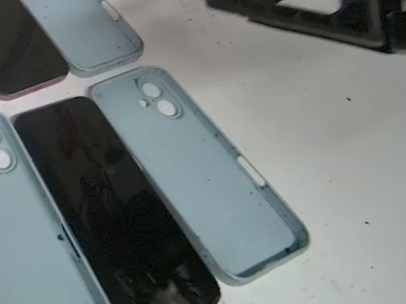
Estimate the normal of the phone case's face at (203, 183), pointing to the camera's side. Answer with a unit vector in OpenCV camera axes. x=0.46, y=-0.56, z=-0.69
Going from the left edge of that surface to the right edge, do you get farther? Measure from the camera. yes
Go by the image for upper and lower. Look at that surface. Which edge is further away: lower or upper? upper
